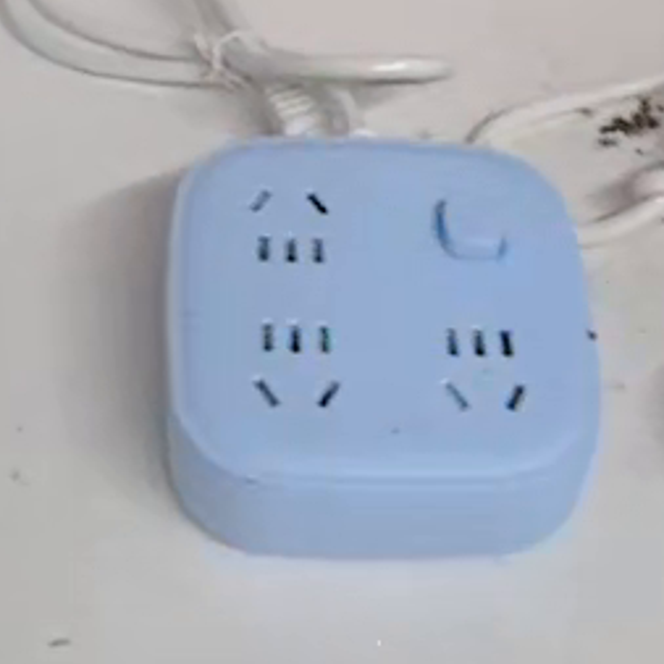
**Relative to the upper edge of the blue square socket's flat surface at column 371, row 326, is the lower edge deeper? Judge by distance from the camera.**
No

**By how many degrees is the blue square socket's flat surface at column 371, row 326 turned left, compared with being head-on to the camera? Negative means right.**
-9

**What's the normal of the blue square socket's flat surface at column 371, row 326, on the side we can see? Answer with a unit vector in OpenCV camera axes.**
(0.10, -0.63, -0.77)

